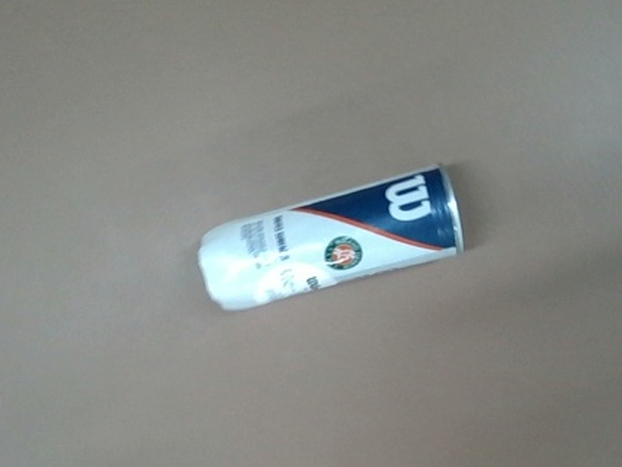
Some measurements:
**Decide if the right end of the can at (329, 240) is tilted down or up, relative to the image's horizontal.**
Up

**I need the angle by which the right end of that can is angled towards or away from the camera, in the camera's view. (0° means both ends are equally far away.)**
7° towards

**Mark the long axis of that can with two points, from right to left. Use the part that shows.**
(456, 201) and (203, 279)

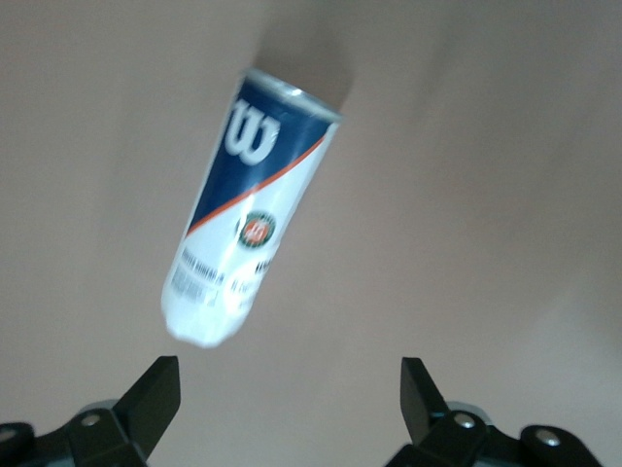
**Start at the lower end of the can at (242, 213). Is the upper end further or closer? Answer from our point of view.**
Closer

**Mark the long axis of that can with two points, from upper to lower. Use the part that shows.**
(295, 87) and (188, 342)

